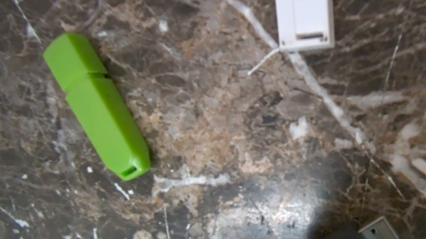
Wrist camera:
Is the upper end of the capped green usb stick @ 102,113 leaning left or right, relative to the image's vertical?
Left.
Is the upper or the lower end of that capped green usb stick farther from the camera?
The upper end.
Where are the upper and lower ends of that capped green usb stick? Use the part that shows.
58,34 and 138,176
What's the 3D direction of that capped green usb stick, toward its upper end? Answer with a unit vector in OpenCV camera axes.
x=-0.41, y=-0.90, z=0.17
